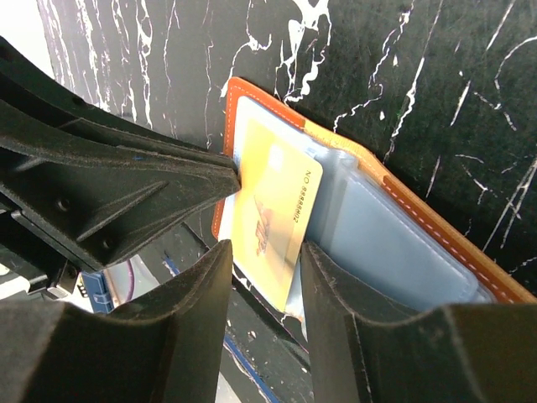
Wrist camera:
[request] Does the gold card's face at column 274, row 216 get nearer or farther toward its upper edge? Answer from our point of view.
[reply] Nearer.
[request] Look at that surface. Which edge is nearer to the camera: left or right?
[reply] Right.
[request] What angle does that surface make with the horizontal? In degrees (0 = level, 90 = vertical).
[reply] 5°.
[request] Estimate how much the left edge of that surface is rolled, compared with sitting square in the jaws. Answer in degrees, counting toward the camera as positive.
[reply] -53
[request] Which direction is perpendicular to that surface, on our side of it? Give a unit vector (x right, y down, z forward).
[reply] [-0.80, 0.21, -0.56]
